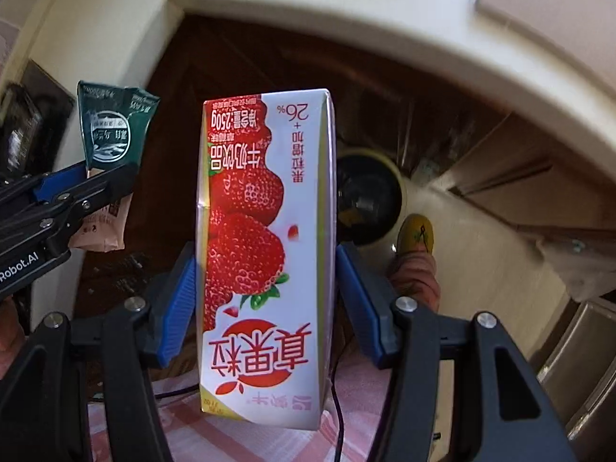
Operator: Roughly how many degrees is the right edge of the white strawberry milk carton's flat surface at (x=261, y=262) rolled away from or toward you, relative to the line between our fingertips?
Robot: toward me by 12 deg
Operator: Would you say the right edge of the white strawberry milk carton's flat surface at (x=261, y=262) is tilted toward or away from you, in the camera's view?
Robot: toward me
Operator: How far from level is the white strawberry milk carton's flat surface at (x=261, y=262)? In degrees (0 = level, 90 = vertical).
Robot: 12 deg
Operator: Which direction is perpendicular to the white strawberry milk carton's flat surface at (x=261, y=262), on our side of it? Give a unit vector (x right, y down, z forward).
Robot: (-0.08, 0.00, -1.00)
